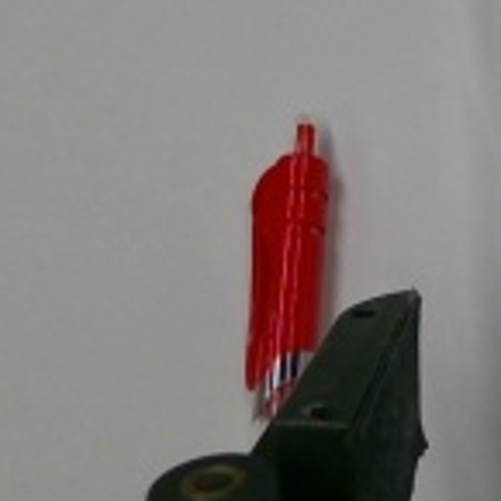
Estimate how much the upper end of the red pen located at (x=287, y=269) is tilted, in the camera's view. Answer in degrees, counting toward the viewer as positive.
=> -17
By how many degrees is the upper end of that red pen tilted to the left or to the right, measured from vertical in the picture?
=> 7° to the right
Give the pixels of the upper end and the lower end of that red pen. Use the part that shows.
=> (x=305, y=121) and (x=269, y=417)
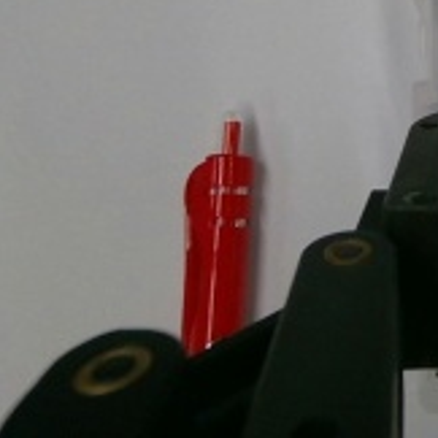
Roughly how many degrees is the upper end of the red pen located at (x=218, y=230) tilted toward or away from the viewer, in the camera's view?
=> 2° toward the viewer
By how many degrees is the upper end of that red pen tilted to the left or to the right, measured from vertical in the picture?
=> 6° to the right
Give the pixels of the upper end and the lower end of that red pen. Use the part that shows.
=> (x=229, y=117) and (x=206, y=352)
